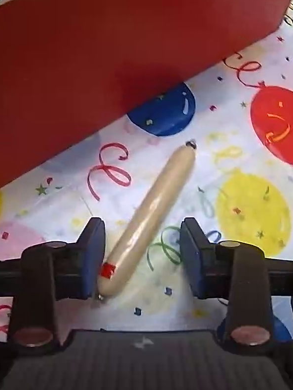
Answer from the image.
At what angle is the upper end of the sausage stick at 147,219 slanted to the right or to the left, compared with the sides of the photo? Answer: Right by 30 degrees.
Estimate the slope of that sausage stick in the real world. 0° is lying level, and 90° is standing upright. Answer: 1 degree.
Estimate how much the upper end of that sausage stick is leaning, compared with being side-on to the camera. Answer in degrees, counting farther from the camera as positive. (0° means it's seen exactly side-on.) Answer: 15
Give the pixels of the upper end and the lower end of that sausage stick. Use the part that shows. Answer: 192,140 and 100,297
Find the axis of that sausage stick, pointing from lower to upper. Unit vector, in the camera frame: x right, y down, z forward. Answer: [0.49, -0.82, 0.30]
